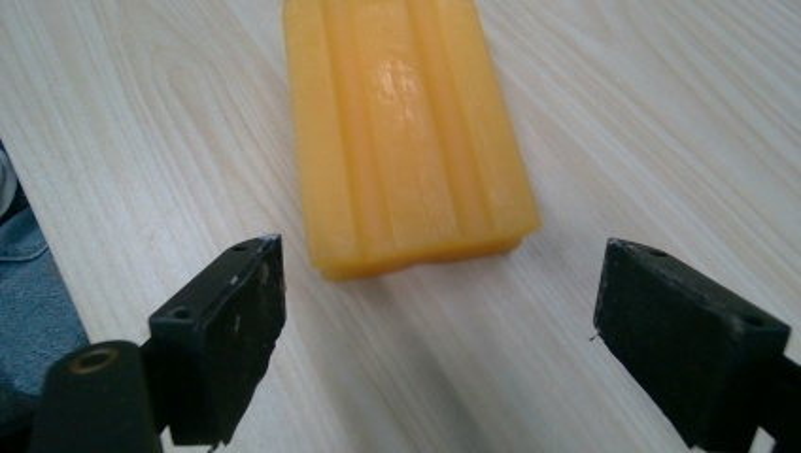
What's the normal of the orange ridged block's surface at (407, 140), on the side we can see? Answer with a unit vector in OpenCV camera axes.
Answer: [0.04, -0.28, -0.96]
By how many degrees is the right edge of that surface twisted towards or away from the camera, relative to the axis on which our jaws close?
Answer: 2 deg away
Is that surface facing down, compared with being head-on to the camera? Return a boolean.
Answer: false
